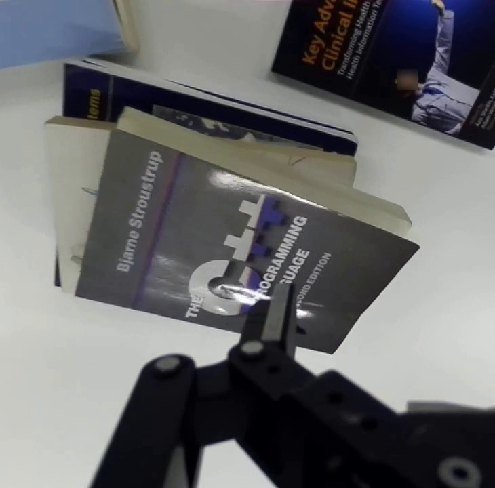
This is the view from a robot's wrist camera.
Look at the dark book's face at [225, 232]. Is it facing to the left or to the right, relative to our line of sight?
to the left
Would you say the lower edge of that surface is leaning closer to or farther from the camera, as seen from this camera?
farther from the camera
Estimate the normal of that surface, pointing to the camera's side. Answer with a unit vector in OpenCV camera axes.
x=-0.11, y=0.61, z=-0.78
